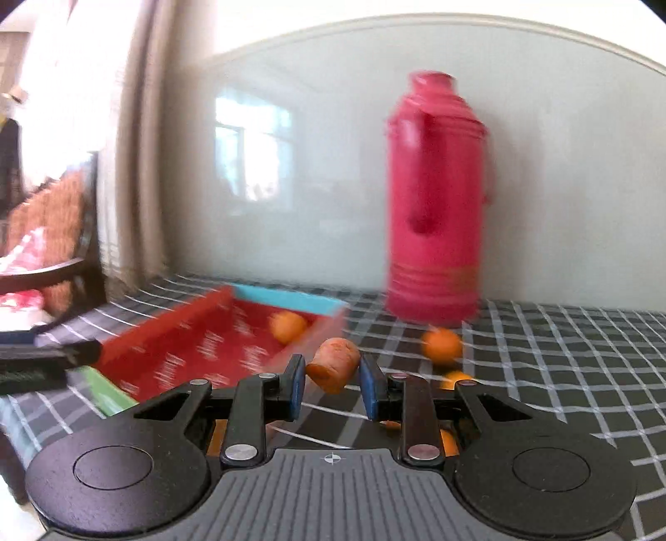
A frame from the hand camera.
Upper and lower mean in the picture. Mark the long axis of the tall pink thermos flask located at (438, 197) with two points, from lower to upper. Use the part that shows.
(432, 324) and (430, 71)

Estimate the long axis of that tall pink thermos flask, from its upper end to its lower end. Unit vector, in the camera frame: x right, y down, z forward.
x=0.05, y=0.96, z=0.27

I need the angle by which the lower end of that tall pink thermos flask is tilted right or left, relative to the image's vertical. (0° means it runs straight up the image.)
0 deg

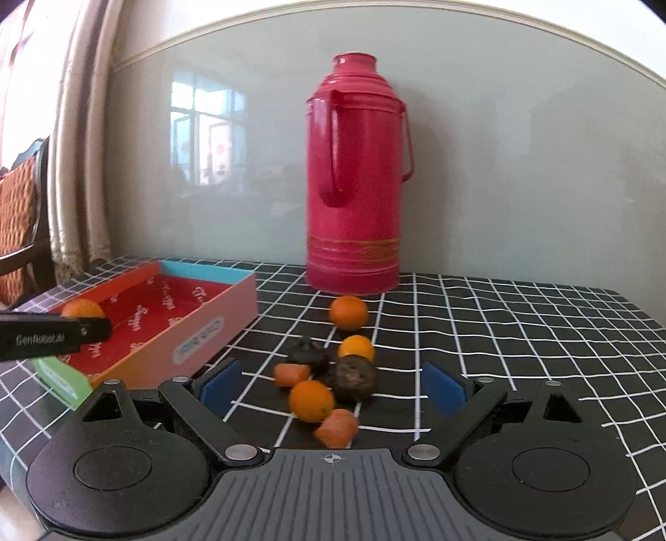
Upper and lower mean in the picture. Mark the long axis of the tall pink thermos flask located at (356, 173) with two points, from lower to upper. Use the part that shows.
(347, 295) and (363, 52)

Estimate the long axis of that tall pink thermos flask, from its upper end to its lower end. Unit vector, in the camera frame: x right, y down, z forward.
x=-0.05, y=0.94, z=0.34

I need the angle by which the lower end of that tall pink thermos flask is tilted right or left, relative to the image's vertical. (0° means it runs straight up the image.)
left by 4 deg

